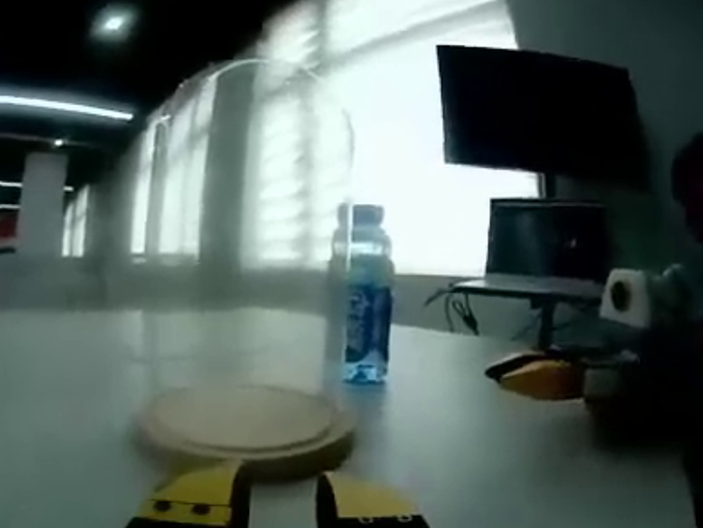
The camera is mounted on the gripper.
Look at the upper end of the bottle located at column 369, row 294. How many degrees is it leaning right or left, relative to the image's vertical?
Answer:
1 degree right
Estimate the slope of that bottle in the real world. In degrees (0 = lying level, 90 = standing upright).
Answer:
86 degrees
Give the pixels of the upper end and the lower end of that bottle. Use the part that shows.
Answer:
column 370, row 205 and column 366, row 384
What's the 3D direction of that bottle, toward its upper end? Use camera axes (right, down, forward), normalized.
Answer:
(0.02, -1.00, 0.10)
